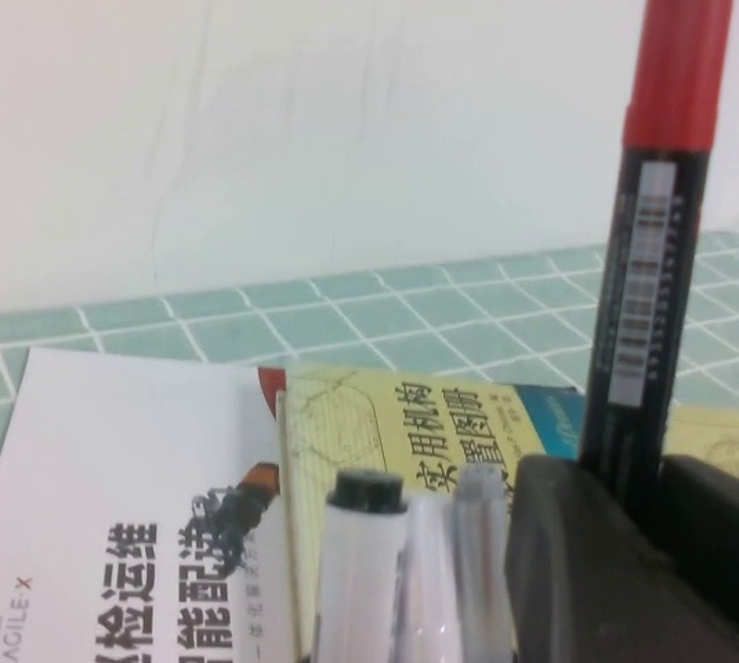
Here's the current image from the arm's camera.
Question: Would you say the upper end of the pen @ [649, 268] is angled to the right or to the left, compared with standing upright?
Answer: Left

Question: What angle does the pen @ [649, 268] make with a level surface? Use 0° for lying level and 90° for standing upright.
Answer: 69 degrees

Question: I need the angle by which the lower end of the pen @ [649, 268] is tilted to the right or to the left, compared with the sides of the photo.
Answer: Left by 8 degrees

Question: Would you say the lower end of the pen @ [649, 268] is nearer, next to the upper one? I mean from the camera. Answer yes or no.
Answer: No

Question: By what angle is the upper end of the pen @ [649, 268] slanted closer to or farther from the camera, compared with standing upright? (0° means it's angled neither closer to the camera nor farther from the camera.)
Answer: Farther by 15 degrees

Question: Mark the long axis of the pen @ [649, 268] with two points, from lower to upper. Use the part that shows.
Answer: [614, 516] and [685, 0]

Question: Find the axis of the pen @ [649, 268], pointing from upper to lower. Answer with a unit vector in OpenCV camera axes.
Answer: x=-0.06, y=0.97, z=0.23

